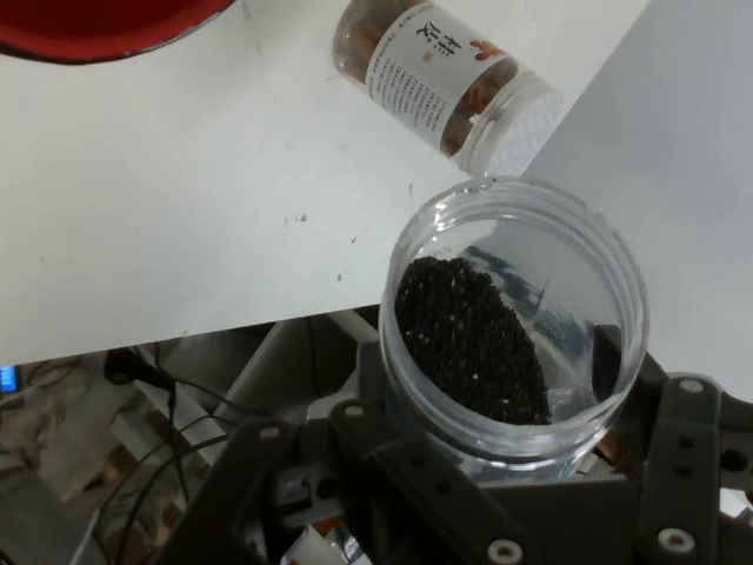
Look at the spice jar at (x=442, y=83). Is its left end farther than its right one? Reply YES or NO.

YES

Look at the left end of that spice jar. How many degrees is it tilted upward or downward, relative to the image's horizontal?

34 degrees upward.

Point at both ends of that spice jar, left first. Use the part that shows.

(x=342, y=16) and (x=540, y=148)

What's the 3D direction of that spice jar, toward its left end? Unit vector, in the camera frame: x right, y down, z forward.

[-0.74, -0.60, 0.30]

